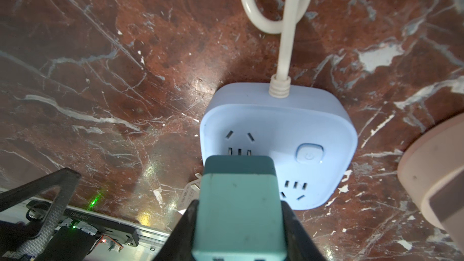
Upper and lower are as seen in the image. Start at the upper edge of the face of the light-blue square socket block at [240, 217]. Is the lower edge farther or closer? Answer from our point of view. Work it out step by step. Normal (right, down, forward): (-0.04, -0.60, -0.80)
Result: closer
